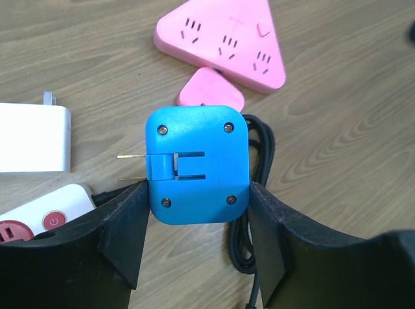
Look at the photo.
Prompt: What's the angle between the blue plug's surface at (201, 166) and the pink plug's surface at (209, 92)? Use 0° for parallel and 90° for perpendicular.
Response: 18°

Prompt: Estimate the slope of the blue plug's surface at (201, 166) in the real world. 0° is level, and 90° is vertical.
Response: 20°

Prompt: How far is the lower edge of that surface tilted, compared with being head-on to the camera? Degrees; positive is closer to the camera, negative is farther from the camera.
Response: -7

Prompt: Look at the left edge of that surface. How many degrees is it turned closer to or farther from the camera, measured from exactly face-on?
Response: closer by 1°

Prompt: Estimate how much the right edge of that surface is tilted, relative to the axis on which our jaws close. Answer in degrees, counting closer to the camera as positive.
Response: -3

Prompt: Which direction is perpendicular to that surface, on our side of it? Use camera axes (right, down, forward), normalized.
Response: x=0.04, y=0.07, z=-1.00

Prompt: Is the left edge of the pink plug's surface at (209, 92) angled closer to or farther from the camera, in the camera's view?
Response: closer

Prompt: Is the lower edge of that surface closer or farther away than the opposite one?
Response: closer

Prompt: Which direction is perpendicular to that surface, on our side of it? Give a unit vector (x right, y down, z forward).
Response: x=0.29, y=-0.09, z=-0.95

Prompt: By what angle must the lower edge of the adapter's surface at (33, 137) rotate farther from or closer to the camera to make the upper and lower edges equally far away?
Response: turn it farther from the camera by 11°

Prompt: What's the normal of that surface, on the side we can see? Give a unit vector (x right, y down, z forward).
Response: x=0.32, y=-0.13, z=-0.94

